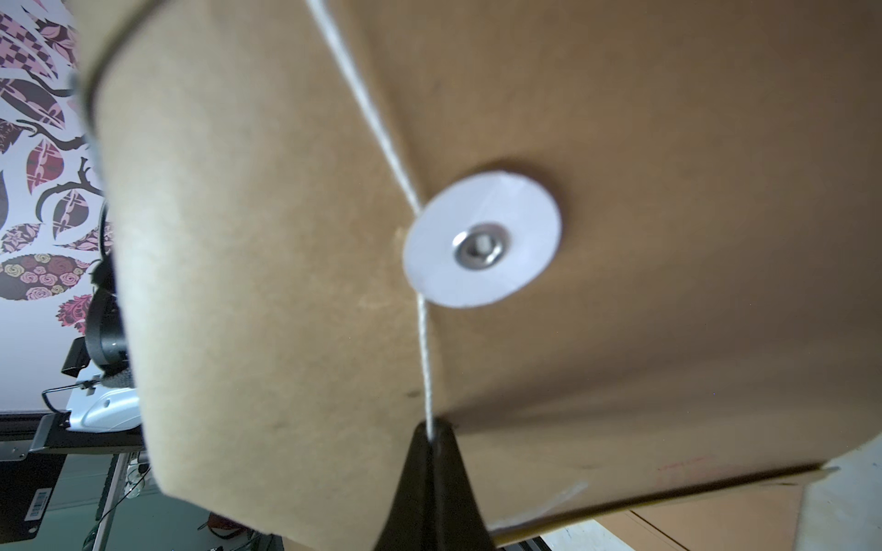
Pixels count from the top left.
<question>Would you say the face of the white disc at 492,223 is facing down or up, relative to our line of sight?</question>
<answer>down</answer>
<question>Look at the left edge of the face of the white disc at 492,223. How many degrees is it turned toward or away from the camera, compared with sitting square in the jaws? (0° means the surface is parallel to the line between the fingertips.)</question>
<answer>away by 3°</answer>
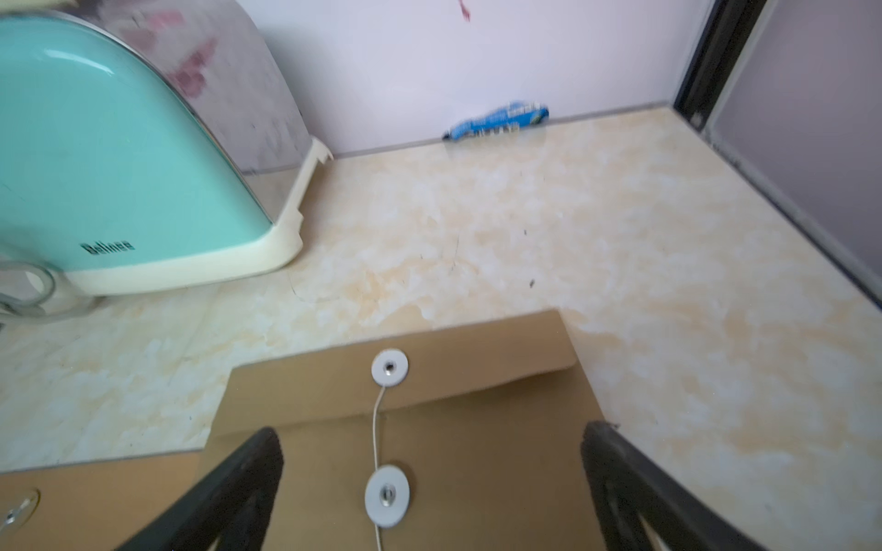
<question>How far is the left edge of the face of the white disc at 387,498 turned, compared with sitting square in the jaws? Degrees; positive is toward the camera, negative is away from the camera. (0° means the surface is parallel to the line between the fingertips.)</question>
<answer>-8</answer>
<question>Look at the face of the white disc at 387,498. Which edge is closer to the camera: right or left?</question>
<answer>right</answer>
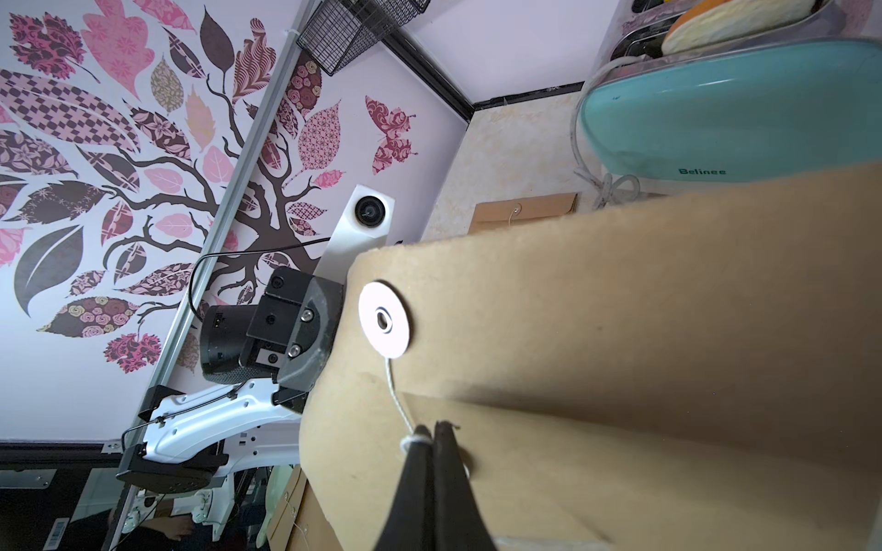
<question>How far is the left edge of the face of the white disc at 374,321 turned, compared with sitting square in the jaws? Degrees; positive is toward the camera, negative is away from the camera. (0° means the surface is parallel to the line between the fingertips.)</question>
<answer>-31</answer>
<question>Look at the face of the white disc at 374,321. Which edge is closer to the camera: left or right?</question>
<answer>right</answer>
